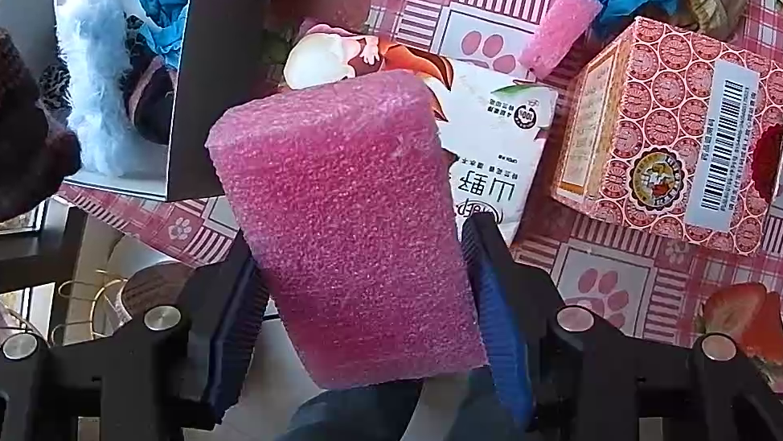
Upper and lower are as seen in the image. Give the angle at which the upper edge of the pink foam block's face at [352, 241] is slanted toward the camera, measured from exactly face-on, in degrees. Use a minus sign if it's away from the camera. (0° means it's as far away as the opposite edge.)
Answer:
30
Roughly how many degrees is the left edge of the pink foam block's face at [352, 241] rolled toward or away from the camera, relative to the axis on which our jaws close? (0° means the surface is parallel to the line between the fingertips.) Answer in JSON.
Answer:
{"direction": "away", "degrees": 1}
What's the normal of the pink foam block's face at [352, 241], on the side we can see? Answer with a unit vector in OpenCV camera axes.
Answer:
x=0.03, y=0.47, z=-0.88
